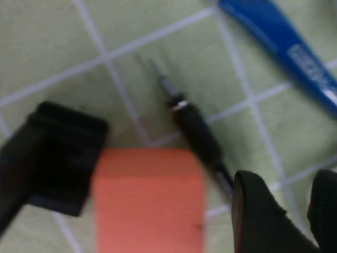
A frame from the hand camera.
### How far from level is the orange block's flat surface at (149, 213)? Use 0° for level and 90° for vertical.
2 degrees.

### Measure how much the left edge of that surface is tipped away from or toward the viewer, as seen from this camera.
4 degrees toward the viewer.

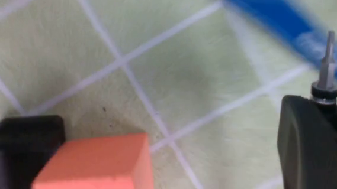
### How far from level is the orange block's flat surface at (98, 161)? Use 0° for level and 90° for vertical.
88 degrees.

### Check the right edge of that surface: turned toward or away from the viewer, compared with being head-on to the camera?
Toward the viewer.

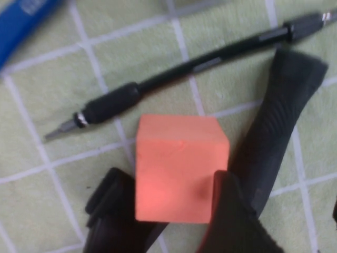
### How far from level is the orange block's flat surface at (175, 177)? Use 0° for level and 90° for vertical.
3 degrees.

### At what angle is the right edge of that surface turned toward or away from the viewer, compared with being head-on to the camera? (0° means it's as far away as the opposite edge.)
3 degrees away from the viewer.

